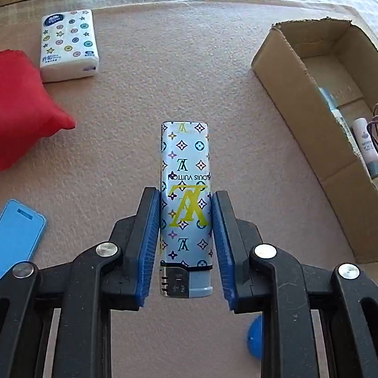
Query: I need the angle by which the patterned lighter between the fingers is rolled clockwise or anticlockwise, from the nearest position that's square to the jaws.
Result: Anticlockwise by 1°.
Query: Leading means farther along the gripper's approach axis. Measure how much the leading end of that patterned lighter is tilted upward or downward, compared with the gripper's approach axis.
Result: Upward by 50°.
